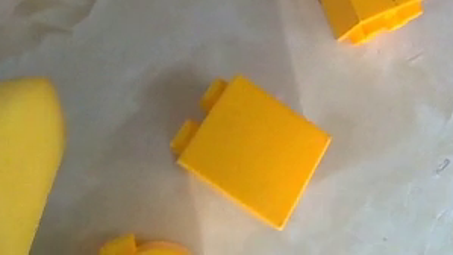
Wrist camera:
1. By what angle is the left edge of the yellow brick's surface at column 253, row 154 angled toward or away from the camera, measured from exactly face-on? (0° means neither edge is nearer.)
8° toward.
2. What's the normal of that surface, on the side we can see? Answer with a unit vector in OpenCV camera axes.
(0.10, -0.08, -0.99)
